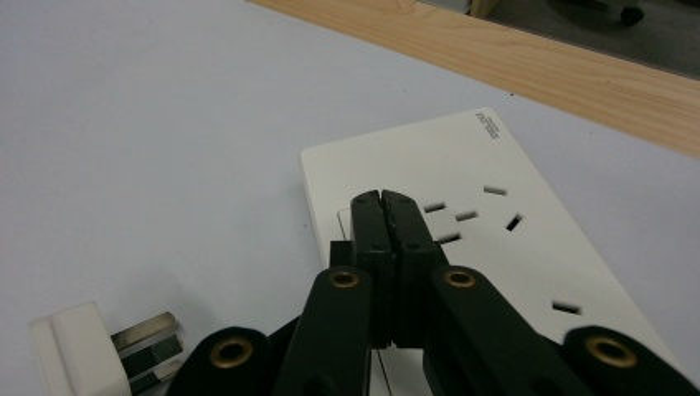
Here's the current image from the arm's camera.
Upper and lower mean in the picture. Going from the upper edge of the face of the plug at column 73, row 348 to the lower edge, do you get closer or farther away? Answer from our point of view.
Closer
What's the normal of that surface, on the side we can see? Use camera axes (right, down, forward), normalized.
(0.17, -0.79, -0.58)
